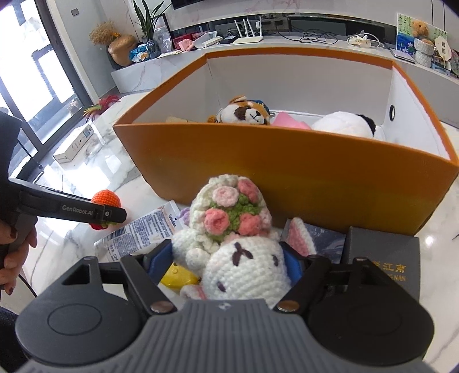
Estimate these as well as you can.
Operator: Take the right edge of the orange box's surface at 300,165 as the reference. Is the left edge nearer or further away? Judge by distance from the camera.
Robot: Further away
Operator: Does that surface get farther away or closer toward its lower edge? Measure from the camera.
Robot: Farther away
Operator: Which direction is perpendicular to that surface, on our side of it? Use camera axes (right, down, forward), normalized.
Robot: [-0.38, 0.73, -0.56]
